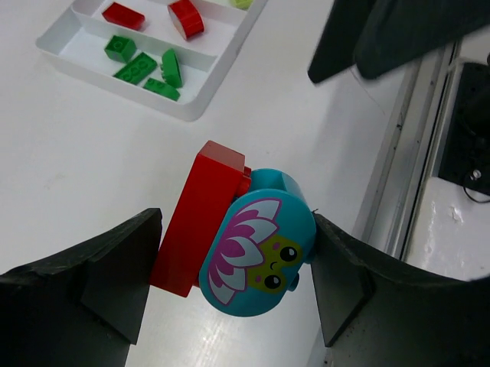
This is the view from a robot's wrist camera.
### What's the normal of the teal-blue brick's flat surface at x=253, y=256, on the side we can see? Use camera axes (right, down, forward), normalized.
x=-0.05, y=0.29, z=-0.96

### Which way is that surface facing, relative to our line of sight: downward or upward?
down

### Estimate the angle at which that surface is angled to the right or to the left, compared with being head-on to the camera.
left by 2°

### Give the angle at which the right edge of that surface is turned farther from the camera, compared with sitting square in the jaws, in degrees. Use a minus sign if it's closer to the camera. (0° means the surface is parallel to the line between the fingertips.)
-3

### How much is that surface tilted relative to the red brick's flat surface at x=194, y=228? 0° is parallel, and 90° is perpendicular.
1°

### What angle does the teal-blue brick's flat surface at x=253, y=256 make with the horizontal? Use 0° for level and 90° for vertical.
38°

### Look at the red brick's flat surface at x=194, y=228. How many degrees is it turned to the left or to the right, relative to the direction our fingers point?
left by 2°

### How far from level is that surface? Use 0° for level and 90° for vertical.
38°

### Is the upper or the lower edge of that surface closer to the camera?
upper

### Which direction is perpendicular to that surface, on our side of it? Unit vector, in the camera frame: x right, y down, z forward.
x=-0.04, y=0.29, z=-0.96

